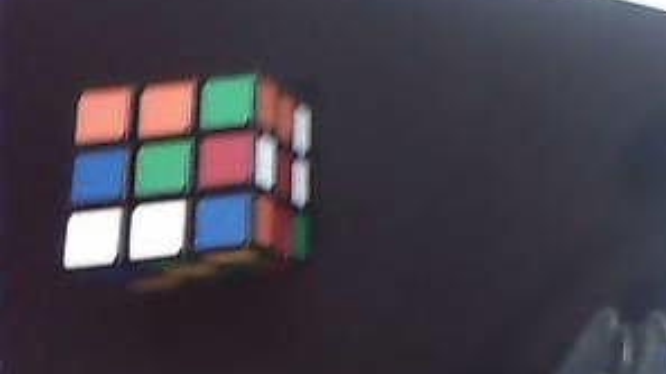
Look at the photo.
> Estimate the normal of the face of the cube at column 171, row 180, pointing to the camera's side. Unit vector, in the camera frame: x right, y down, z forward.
x=-0.27, y=-0.14, z=-0.95
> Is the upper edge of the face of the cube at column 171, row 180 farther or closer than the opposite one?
Farther
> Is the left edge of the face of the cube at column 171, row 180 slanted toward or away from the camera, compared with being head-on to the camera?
Away from the camera
